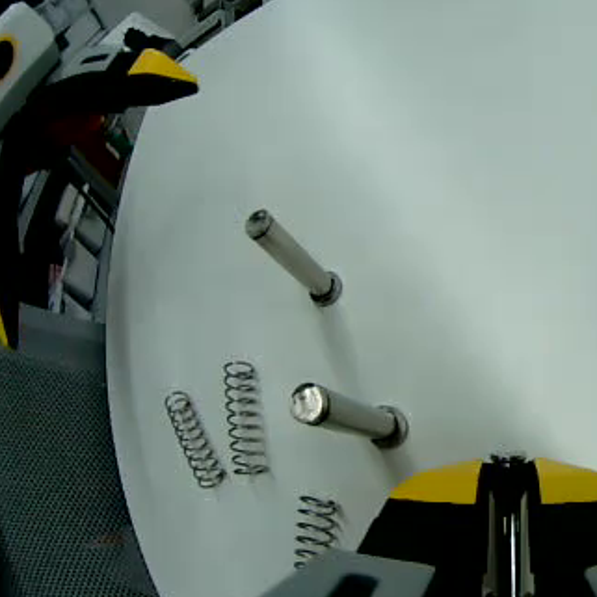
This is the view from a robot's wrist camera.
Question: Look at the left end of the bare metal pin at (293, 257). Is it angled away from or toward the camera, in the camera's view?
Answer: Toward the camera

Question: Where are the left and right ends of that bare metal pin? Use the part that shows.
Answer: (251, 215) and (336, 298)

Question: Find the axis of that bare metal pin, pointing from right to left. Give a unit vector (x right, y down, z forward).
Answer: x=-0.52, y=-0.39, z=-0.76

